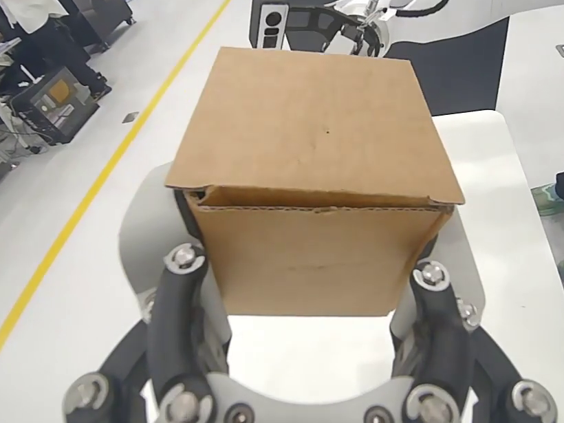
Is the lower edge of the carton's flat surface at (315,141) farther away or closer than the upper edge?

Closer

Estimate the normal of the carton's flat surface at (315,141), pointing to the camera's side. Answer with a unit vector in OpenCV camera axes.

[-0.01, -0.60, -0.80]

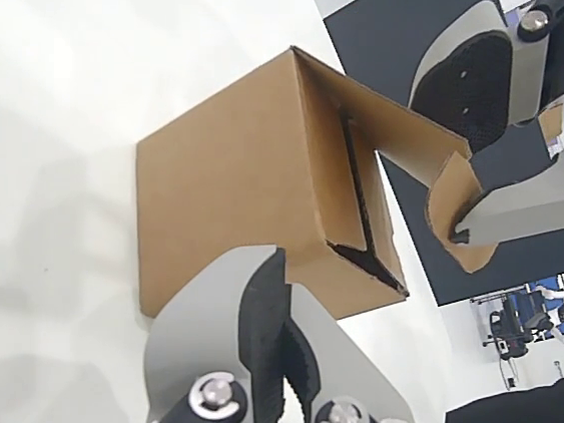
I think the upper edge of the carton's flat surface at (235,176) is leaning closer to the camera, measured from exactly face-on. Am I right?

No

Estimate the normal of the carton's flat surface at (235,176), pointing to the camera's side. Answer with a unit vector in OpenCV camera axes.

[-0.51, -0.36, -0.78]

